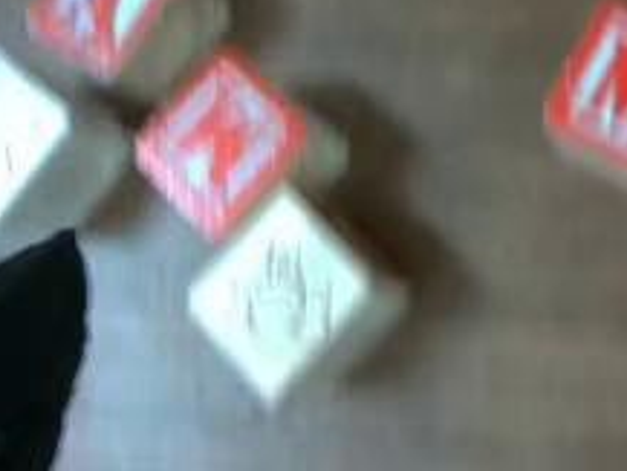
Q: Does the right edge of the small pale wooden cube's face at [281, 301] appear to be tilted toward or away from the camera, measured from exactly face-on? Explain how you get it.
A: Normal (right, down, forward): (-0.33, -0.07, -0.94)
Result: toward the camera
